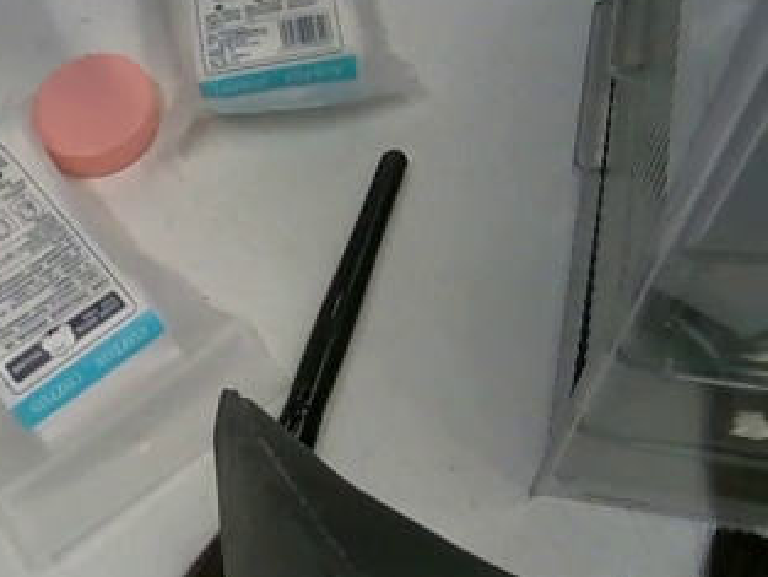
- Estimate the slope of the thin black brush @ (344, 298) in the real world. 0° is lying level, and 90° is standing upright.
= 0 degrees.
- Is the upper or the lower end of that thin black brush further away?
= Upper.
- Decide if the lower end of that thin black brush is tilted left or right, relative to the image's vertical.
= Left.
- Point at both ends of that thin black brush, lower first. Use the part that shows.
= (292, 441) and (398, 150)
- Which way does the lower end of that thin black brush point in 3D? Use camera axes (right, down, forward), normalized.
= x=-0.29, y=0.85, z=-0.44
